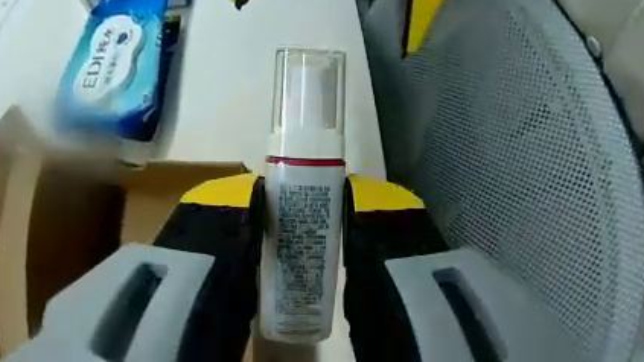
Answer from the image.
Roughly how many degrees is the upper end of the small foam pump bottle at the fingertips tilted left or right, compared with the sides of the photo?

3 degrees right.

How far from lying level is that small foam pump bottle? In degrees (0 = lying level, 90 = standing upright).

19 degrees.

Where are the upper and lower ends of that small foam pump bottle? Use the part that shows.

(312, 49) and (294, 343)

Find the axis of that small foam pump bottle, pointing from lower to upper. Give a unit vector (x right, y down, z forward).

(0.05, -1.00, -0.07)

